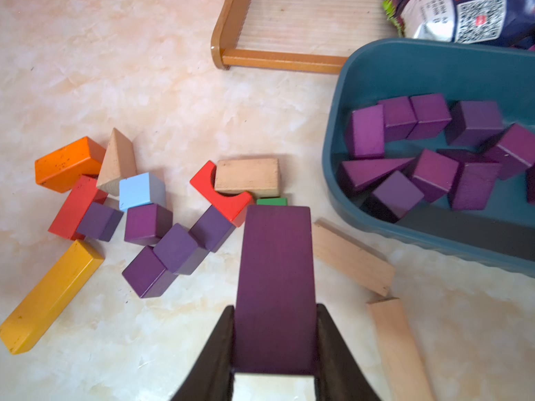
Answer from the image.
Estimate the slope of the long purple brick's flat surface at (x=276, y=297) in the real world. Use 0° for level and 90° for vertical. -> 11°
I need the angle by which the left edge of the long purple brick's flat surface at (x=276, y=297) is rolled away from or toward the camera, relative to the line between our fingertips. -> away from the camera by 1°
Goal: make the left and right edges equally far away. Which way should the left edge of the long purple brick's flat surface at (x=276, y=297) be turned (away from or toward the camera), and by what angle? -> 0°
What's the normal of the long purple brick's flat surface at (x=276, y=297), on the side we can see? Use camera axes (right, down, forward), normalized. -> (-0.03, -0.48, -0.88)
